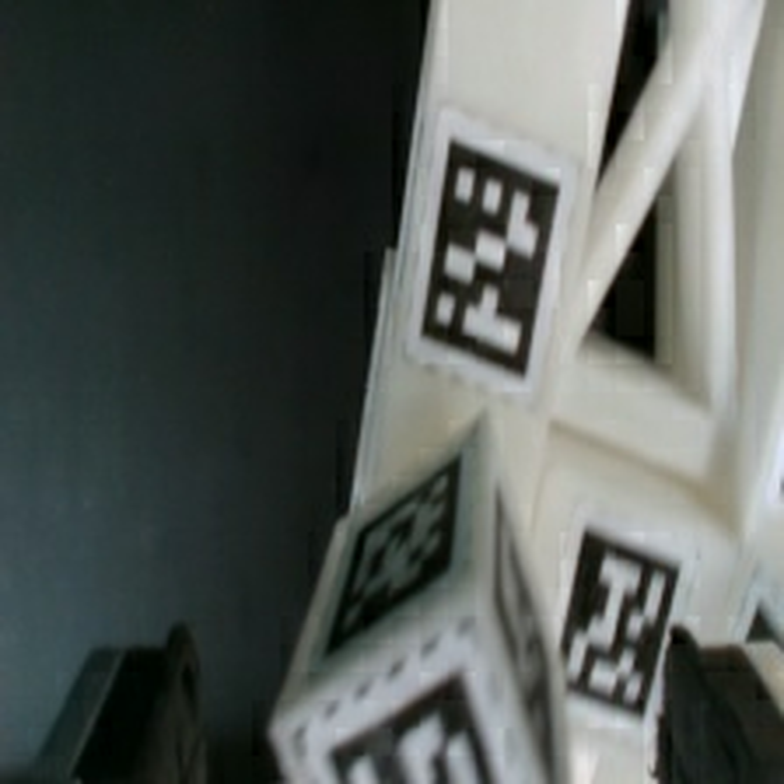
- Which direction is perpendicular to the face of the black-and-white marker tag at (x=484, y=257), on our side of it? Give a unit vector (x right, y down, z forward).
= (0.03, 0.27, -0.96)
